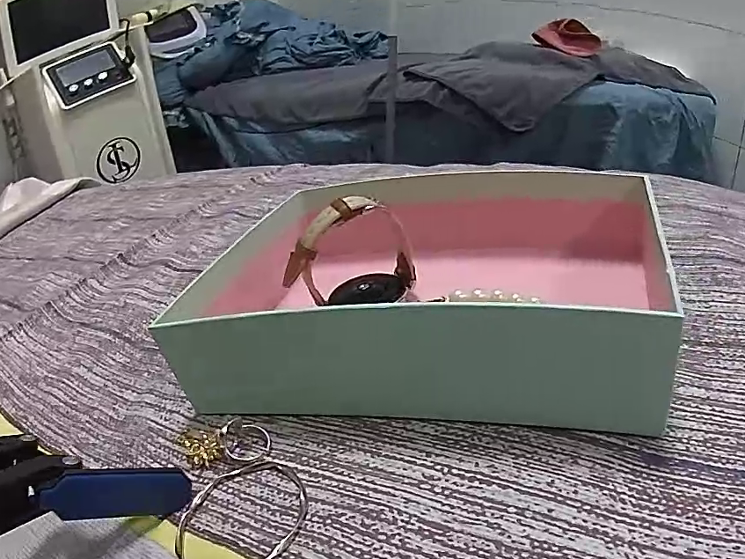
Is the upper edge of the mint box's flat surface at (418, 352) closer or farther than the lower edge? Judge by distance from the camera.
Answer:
closer
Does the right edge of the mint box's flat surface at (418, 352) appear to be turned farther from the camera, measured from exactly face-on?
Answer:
no
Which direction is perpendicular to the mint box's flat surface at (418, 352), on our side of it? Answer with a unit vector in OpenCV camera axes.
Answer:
[-0.33, 0.47, -0.82]
